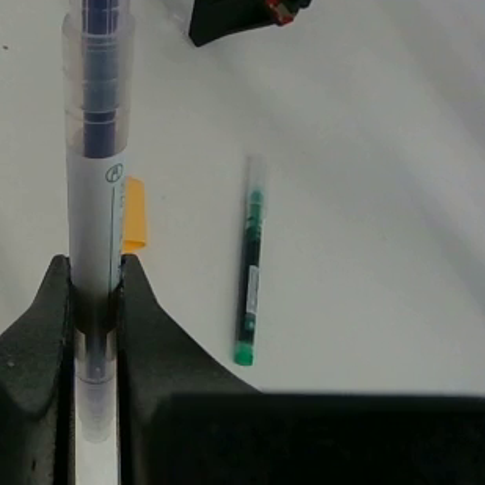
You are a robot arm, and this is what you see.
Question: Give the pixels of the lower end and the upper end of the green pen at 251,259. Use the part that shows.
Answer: 243,365 and 258,156

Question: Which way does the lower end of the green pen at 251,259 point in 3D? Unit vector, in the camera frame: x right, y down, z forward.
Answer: x=-0.08, y=0.86, z=-0.51

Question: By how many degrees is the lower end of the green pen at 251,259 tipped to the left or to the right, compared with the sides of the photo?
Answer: 4° to the left

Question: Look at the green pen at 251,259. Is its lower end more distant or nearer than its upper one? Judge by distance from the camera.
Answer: nearer

